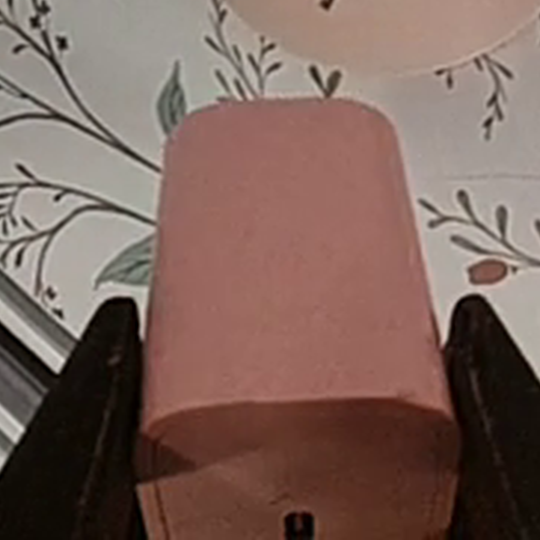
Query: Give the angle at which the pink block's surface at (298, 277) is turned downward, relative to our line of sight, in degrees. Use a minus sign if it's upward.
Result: -44
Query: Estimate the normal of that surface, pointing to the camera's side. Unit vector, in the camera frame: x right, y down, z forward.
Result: [-0.01, -0.70, -0.71]
